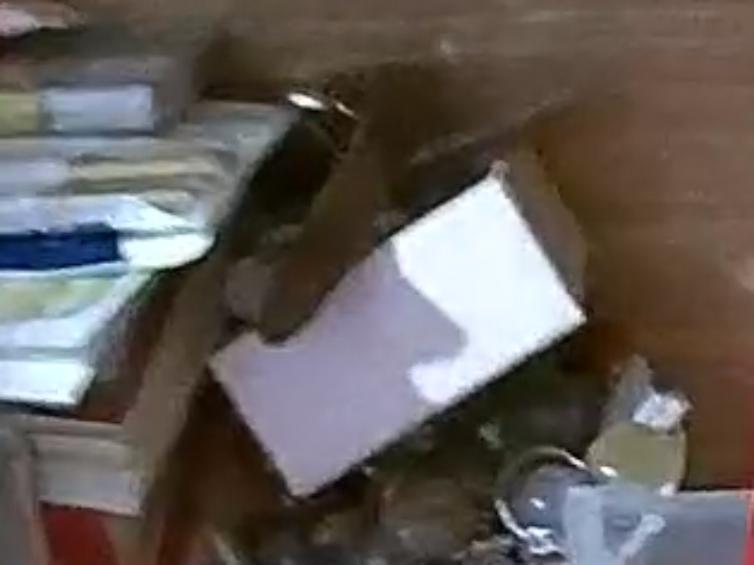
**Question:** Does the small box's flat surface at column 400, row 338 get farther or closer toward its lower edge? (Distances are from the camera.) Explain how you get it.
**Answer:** Normal (right, down, forward): [-0.13, 0.26, -0.96]
Result: farther

